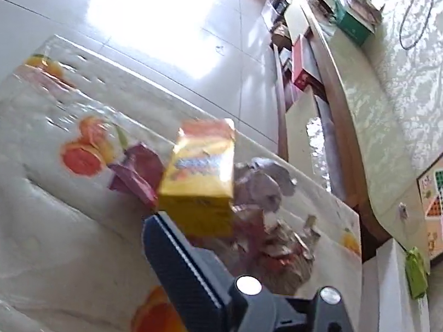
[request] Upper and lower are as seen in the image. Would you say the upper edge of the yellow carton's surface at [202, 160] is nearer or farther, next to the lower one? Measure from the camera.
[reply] farther
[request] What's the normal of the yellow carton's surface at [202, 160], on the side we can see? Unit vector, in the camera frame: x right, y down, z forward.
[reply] [-0.03, -0.87, -0.49]
